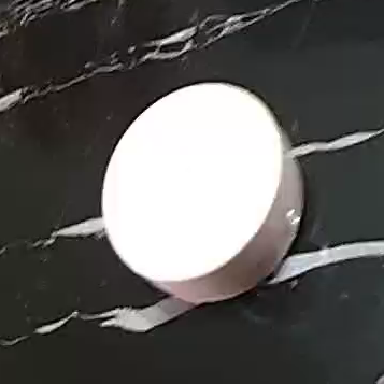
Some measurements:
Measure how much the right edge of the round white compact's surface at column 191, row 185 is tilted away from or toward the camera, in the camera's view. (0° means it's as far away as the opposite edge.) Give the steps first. Normal (right, down, forward): [-0.45, -0.42, -0.79]
Result: Toward by 30 deg.
